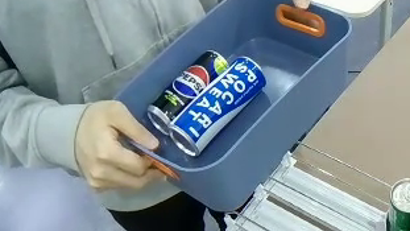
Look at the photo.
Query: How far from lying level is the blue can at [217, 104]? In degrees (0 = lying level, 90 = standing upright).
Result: 2 degrees
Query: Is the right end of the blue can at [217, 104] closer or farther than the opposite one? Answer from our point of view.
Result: farther
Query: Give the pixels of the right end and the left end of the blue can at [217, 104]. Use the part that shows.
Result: [258, 66] and [176, 145]
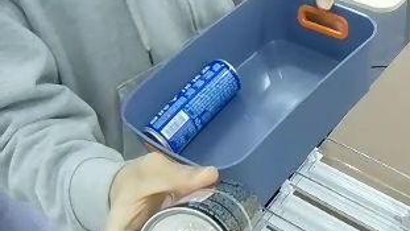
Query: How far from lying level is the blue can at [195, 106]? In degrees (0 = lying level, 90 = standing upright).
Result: 3 degrees
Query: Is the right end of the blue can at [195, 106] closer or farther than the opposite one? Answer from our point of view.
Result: farther
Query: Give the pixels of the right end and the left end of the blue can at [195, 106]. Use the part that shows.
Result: [234, 69] and [157, 145]
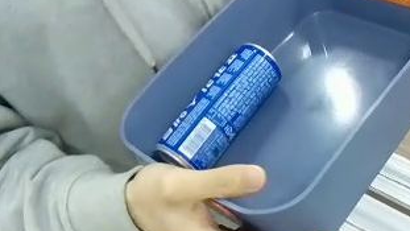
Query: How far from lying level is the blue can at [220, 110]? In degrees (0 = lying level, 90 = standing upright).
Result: 1 degree
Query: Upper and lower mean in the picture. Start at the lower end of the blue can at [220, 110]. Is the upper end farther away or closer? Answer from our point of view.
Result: farther away
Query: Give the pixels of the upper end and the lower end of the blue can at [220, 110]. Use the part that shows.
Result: [268, 52] and [175, 170]
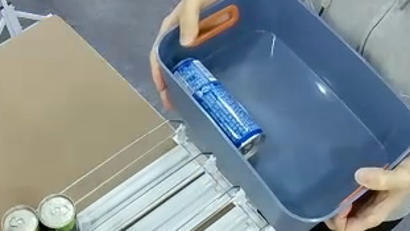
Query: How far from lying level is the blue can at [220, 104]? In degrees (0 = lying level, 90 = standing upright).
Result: 3 degrees
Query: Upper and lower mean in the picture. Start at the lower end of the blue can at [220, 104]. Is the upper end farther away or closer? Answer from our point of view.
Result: farther away
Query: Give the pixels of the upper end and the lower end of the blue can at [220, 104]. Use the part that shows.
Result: [181, 61] and [258, 148]
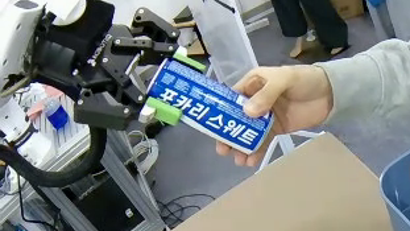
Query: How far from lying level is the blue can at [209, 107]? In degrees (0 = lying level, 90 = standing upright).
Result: 55 degrees
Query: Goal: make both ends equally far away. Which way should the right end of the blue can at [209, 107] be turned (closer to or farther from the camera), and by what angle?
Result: turn it 6 degrees closer to the camera
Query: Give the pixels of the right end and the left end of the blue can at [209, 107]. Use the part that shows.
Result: [259, 146] and [158, 68]
